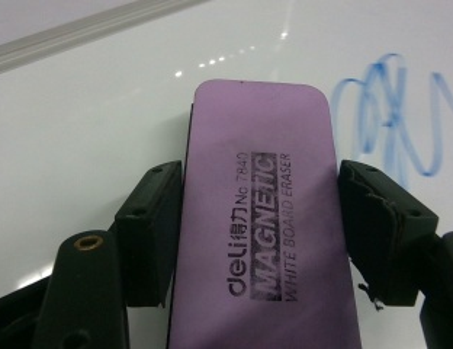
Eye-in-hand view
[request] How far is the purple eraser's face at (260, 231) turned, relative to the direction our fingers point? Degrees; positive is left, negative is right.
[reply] -3
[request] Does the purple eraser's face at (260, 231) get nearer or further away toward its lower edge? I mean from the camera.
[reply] nearer
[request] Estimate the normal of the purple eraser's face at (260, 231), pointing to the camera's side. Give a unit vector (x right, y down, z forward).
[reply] (0.03, -0.43, -0.90)
